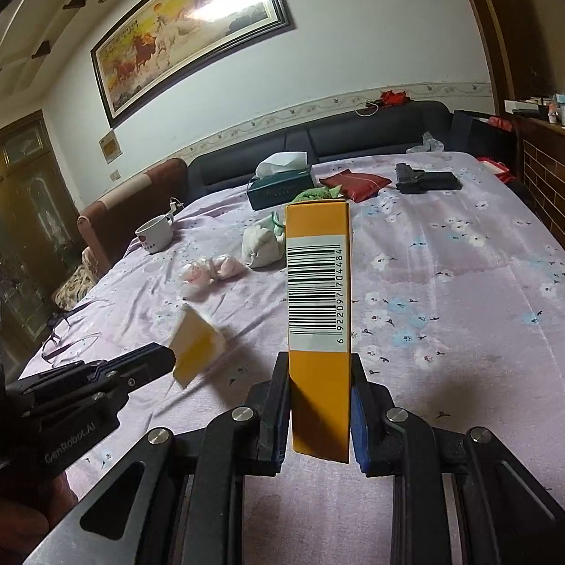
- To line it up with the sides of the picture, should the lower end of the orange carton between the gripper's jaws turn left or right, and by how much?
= 0 degrees
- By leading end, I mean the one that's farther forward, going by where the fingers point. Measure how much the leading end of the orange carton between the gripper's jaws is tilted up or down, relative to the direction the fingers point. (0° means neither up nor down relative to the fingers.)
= 74 degrees up
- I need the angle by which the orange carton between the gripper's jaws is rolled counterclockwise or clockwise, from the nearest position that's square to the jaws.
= 0 degrees
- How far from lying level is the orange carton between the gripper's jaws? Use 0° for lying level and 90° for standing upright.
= 49 degrees
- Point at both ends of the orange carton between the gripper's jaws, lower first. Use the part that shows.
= (318, 463) and (319, 200)
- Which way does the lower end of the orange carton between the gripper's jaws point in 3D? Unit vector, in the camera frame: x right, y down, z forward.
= (0.00, 1.00, -0.04)
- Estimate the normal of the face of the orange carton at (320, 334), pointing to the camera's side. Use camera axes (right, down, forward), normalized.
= (-0.35, -0.04, -0.94)
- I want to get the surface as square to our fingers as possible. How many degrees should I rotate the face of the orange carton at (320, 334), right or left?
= Turn it 14 degrees right
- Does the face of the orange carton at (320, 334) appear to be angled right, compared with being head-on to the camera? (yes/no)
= No
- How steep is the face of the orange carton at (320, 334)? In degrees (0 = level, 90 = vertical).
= 50 degrees
